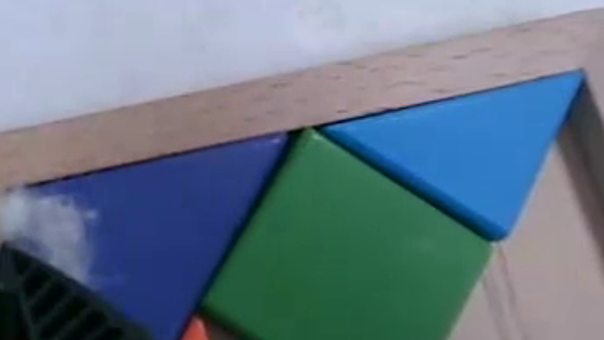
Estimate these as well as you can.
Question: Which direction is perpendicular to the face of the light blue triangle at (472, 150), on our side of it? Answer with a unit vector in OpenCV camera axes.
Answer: x=0.37, y=-0.21, z=-0.91

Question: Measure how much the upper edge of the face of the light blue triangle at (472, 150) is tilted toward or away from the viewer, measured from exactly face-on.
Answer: 16 degrees away from the viewer

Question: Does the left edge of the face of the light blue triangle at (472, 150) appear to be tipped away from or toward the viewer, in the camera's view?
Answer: Toward the viewer

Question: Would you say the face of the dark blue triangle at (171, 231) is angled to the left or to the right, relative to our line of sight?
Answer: To the right

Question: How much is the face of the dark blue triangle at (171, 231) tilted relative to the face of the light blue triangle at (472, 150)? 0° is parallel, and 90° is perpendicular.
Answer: 1 degree

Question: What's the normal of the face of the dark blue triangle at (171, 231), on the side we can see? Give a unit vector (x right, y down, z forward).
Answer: x=0.37, y=-0.19, z=-0.91

